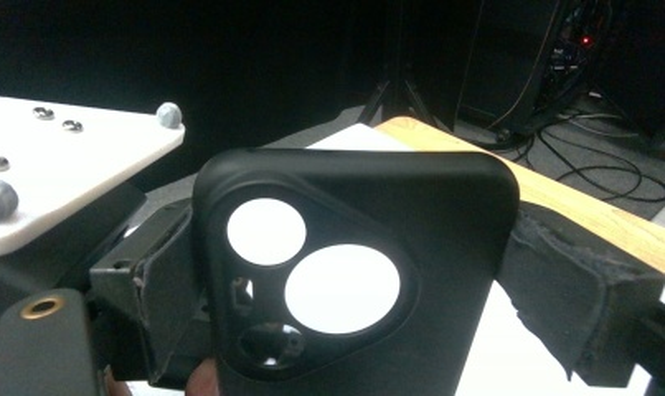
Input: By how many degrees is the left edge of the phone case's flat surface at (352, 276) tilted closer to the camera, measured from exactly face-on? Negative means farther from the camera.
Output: 9
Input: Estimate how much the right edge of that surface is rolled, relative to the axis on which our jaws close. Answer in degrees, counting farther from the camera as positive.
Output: 2
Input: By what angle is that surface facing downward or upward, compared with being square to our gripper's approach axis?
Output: Down by 2°
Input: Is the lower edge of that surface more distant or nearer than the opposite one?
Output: More distant
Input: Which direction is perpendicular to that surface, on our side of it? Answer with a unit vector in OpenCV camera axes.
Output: x=0.08, y=0.34, z=-0.94
